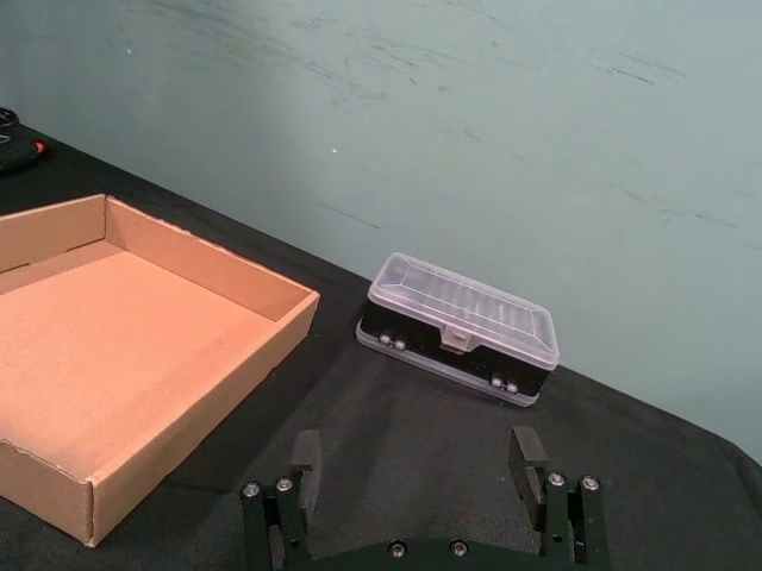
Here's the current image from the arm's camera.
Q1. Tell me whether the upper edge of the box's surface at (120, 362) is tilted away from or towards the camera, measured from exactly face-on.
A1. away

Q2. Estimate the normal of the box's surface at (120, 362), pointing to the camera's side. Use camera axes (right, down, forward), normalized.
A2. (0.30, -0.84, -0.45)

